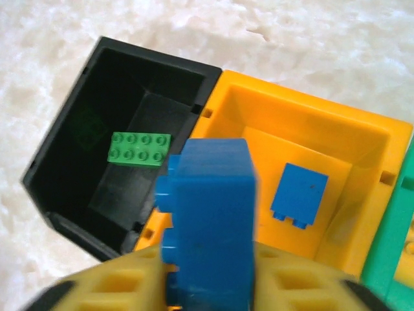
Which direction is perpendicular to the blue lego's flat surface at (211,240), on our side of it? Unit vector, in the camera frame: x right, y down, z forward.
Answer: [-0.05, 0.31, -0.95]
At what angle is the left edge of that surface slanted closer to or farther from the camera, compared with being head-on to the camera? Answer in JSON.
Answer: {"direction": "farther", "degrees": 2}
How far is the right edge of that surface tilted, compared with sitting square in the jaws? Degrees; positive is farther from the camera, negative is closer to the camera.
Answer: -3
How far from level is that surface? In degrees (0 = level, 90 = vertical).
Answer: 35°
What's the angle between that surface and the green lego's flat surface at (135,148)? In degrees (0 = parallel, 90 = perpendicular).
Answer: 34°
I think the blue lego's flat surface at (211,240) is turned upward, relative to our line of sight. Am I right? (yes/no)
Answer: no
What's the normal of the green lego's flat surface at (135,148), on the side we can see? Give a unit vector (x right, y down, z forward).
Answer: [-0.26, -0.24, -0.94]
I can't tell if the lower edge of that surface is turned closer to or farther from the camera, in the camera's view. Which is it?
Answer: closer
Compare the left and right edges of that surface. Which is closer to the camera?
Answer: the right edge
